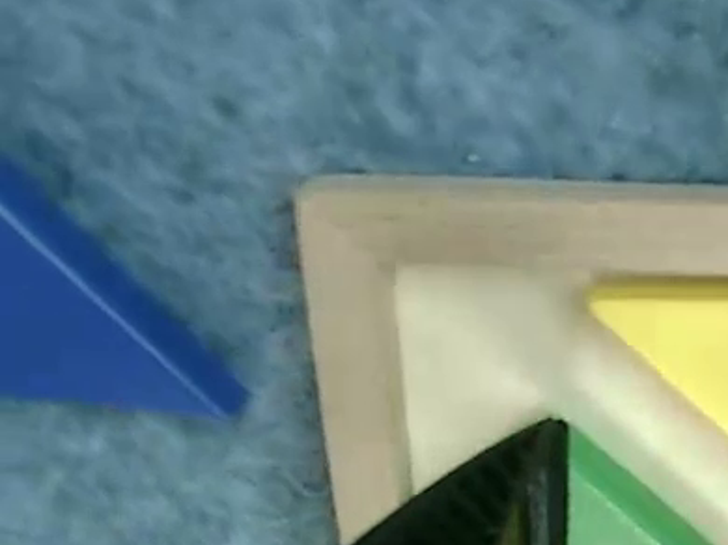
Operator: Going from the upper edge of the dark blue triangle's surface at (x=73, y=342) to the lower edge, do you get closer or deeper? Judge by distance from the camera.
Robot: Deeper
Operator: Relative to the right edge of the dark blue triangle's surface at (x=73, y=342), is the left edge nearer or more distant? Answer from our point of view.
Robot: More distant
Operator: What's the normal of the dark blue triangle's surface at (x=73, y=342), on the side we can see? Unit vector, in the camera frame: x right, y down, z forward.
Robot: [-0.26, 0.37, -0.89]
